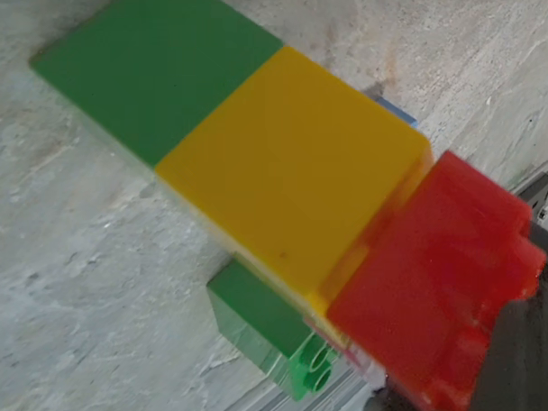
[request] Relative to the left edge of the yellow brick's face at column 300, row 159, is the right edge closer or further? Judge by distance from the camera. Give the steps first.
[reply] Normal (right, down, forward): x=-0.23, y=-0.35, z=-0.91
Result: Closer
